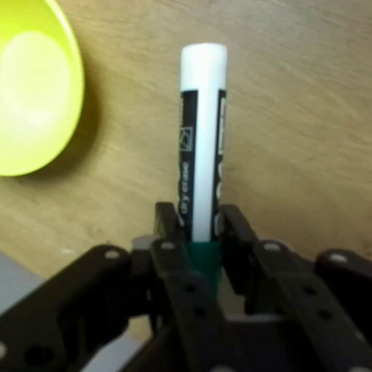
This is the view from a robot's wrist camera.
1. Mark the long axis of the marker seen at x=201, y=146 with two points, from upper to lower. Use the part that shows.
x=205, y=43 and x=198, y=242
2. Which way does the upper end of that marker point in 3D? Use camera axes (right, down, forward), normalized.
(0.03, -0.99, -0.12)
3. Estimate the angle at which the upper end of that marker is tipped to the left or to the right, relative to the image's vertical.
2 deg right.
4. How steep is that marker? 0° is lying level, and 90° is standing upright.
12 deg.
